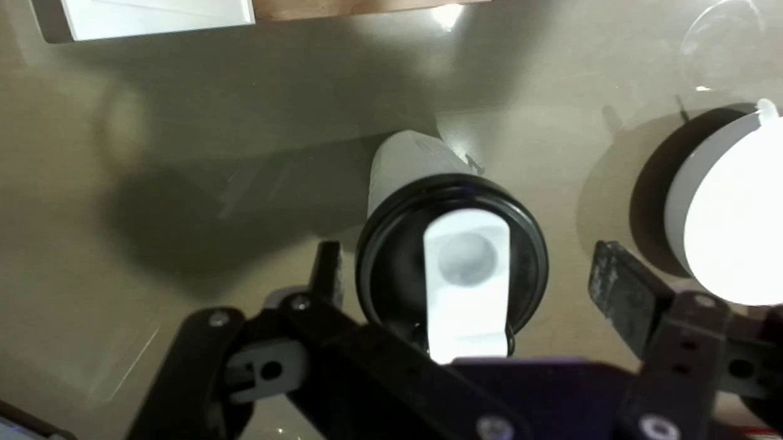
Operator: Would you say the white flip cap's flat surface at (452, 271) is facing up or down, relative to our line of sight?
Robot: down
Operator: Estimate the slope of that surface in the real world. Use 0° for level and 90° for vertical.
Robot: 2°
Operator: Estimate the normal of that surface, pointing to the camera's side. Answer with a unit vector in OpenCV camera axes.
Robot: [0.05, 0.34, -0.94]
